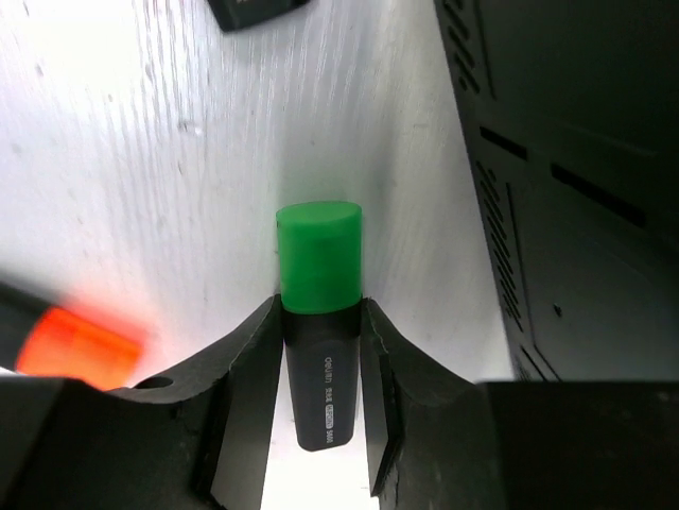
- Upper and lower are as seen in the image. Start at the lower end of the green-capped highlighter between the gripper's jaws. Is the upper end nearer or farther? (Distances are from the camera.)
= Nearer.
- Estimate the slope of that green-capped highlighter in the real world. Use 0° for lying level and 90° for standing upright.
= 3°.
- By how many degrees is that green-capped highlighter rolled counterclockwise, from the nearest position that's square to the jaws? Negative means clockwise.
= -1
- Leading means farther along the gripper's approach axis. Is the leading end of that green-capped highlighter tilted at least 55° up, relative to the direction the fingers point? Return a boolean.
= True
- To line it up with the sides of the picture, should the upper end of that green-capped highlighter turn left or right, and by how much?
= 0°.
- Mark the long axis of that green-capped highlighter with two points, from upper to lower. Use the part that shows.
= [321, 202] and [322, 449]
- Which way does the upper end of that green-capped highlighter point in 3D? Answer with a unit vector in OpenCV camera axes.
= x=0.02, y=-0.90, z=-0.43
